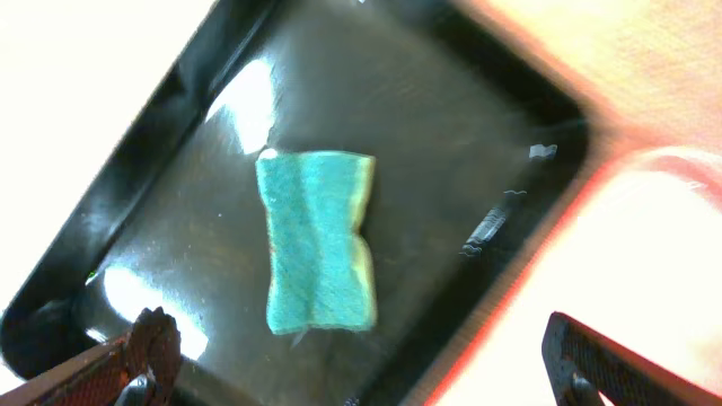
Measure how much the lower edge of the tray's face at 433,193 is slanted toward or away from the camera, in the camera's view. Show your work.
Normal (right, down, forward): x=0.03, y=0.10, z=-0.99
Result: 5 deg away from the camera

